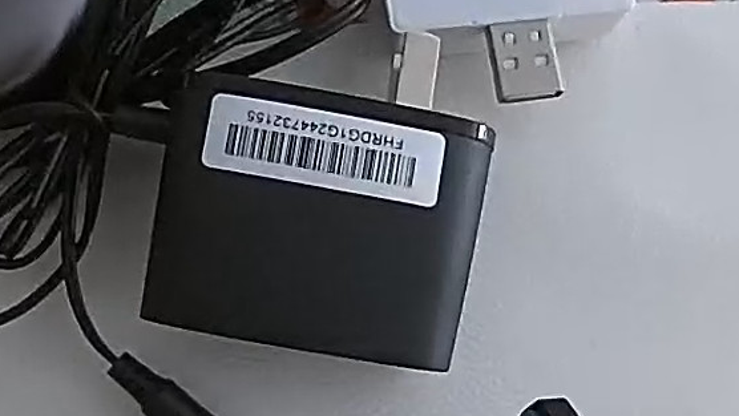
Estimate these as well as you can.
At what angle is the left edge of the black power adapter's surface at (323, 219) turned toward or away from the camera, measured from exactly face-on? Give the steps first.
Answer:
Normal (right, down, forward): [0.12, 0.00, -0.99]
Result: Toward by 4 deg.
